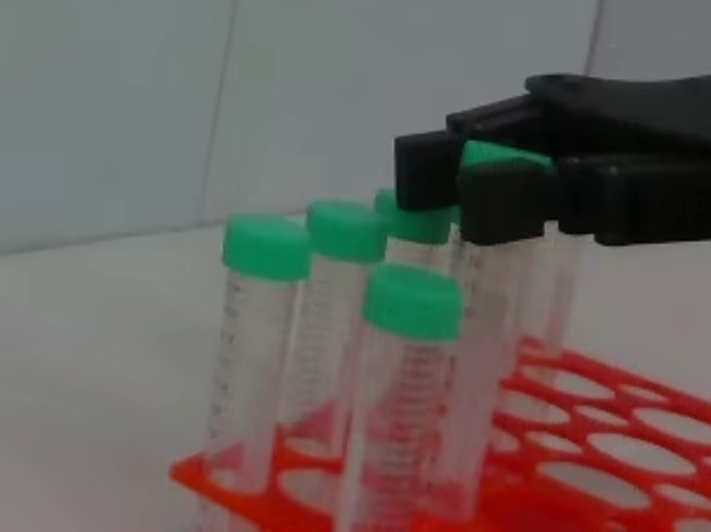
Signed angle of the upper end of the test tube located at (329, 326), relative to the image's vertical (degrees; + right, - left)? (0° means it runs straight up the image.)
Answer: 10
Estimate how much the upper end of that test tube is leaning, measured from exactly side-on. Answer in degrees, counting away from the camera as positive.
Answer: -21
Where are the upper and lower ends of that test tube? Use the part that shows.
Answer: (352, 203) and (306, 454)
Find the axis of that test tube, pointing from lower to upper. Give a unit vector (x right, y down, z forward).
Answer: [0.20, -0.93, -0.31]
